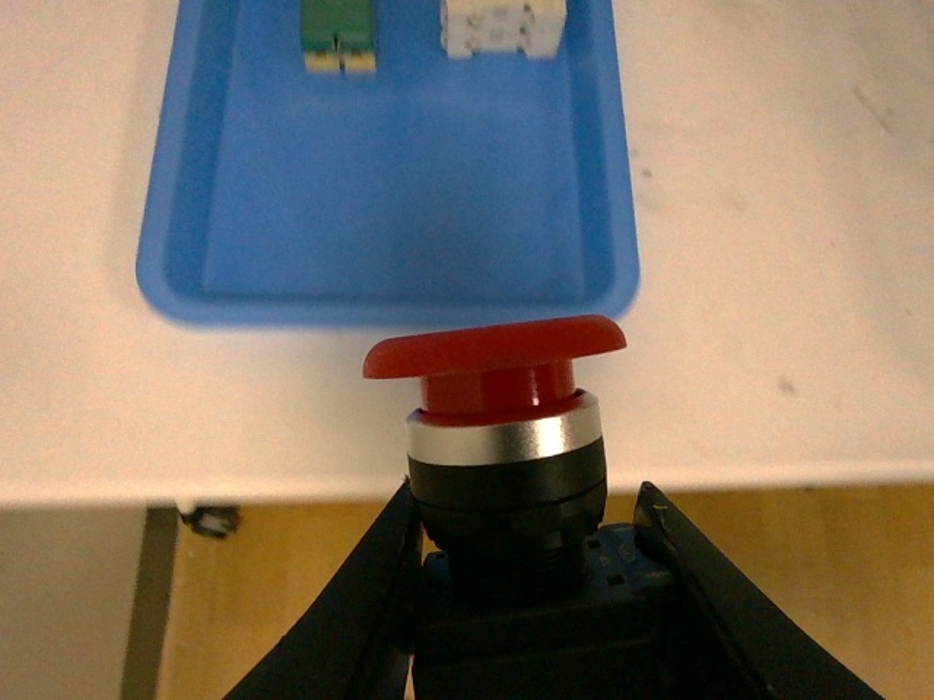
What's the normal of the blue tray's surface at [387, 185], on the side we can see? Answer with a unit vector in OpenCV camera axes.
x=0.06, y=-0.27, z=-0.96
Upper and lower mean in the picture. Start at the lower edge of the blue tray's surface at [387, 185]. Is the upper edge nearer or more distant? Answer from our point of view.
More distant.
